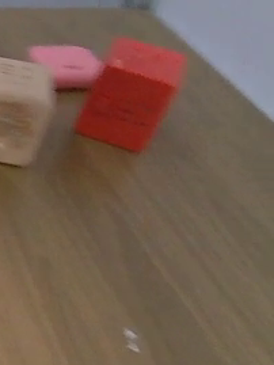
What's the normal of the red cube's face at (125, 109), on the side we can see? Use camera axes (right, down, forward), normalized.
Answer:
[-0.12, 0.51, -0.85]
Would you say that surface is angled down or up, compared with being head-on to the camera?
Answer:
Down.
